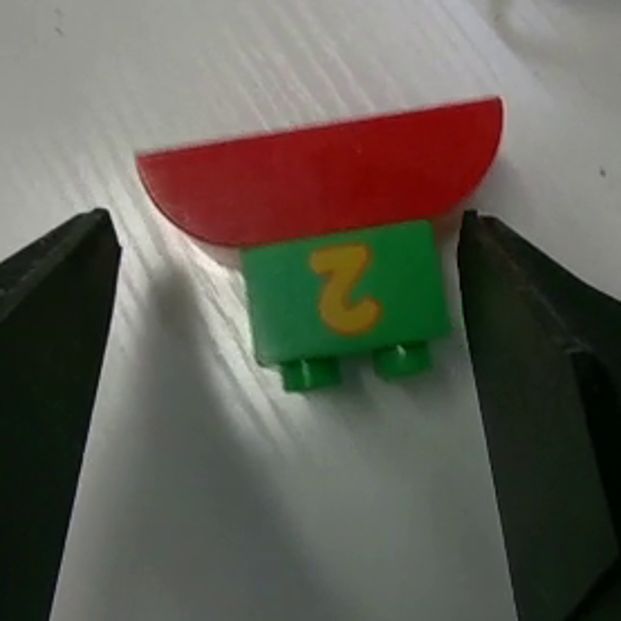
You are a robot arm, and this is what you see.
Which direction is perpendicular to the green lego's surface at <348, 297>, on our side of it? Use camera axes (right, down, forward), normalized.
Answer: [-0.05, -0.10, -0.99]
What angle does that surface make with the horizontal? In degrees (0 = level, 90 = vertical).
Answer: 0°
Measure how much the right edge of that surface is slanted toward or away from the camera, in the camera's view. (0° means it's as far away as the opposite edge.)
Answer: 1° toward
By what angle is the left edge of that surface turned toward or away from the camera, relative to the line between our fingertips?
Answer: 2° away
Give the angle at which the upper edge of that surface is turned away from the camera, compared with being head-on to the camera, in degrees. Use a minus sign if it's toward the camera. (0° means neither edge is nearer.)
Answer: 7
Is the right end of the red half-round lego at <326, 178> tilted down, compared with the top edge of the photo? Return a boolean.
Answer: false
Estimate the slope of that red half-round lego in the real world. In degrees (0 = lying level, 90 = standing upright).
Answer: 1°
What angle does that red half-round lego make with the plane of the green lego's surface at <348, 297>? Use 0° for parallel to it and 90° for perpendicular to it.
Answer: 1°
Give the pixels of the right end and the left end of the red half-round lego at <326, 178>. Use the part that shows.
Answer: <509, 151> and <143, 205>
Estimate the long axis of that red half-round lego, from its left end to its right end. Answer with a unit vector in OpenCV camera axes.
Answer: [0.99, -0.15, -0.02]
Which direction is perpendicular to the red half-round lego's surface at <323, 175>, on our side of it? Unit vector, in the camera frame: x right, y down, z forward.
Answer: [-0.04, -0.09, -1.00]
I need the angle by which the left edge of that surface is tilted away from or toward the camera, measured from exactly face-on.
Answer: 1° away
